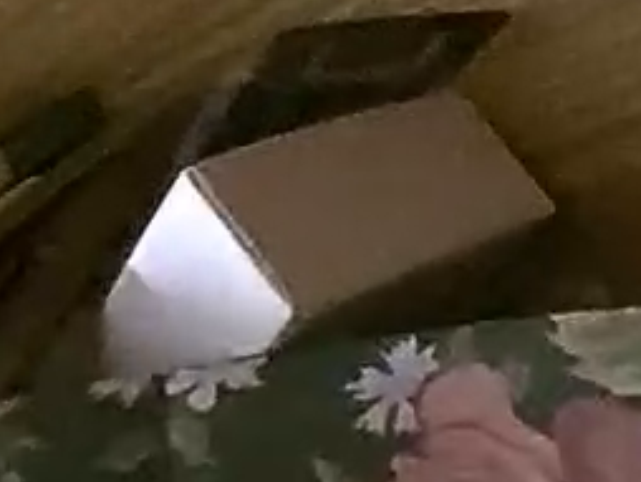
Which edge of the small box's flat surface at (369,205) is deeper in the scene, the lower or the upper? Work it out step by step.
Normal (right, down, forward): (0.49, -0.58, -0.65)
Result: Upper

